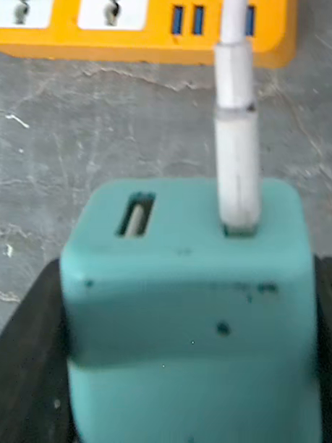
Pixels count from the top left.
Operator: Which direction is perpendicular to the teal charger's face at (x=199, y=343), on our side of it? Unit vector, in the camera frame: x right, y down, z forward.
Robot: (-0.09, 0.53, -0.85)
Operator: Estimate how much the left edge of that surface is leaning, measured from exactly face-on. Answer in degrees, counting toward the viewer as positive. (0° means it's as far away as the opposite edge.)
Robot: -3
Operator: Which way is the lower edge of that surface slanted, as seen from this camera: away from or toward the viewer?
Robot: Away
